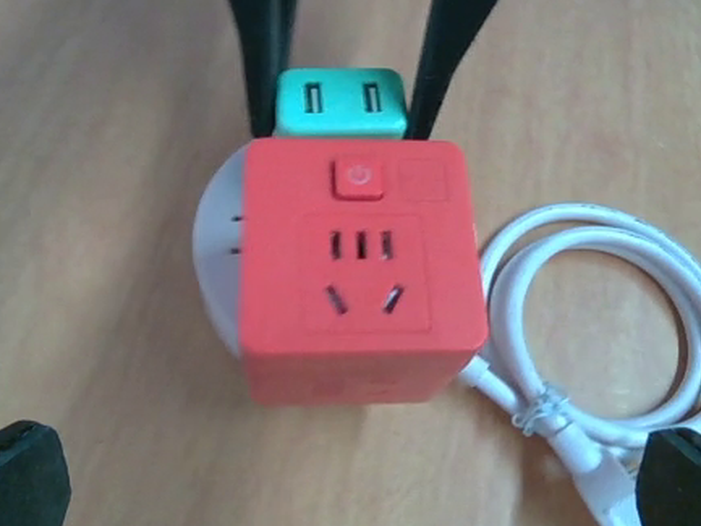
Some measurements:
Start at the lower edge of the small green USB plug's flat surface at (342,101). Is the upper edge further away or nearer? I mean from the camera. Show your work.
Normal (right, down, forward): (0.10, -0.43, -0.90)
Result: Further away

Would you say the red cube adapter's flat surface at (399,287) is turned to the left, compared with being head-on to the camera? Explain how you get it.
Normal (right, down, forward): (0.11, -0.39, -0.91)
Result: No

